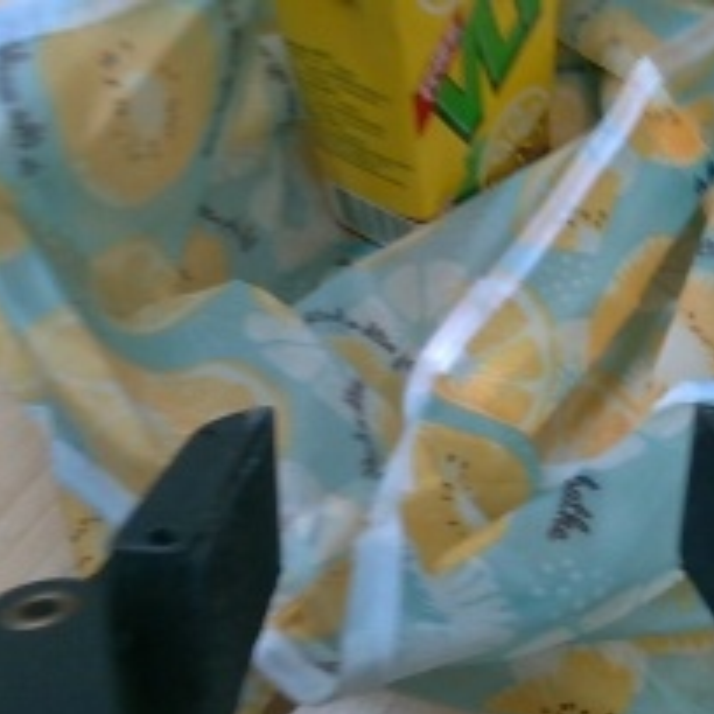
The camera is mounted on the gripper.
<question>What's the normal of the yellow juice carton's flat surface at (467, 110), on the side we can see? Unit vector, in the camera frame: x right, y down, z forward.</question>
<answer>(0.72, 0.48, -0.50)</answer>
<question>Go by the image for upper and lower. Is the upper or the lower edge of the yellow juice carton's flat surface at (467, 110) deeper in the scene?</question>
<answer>Lower</answer>
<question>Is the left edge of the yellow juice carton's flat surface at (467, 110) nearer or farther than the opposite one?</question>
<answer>Nearer</answer>
